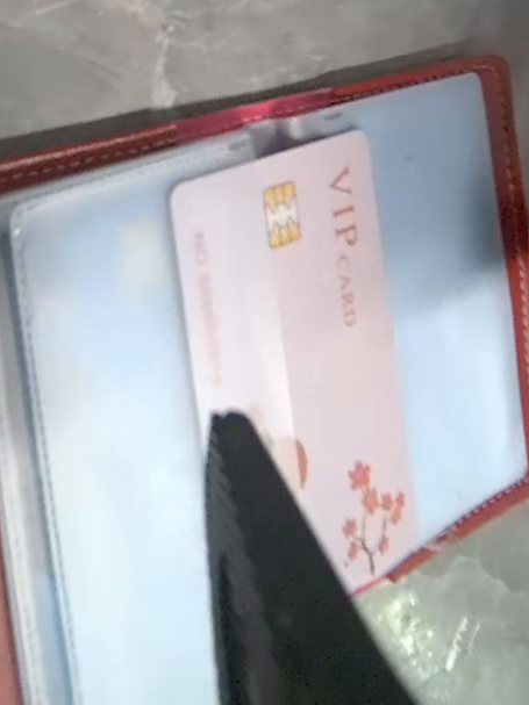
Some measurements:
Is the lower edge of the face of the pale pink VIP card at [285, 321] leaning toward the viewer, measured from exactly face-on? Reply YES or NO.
NO

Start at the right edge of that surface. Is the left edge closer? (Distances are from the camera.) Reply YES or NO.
YES

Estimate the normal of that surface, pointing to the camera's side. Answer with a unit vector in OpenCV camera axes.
[0.63, 0.24, -0.74]

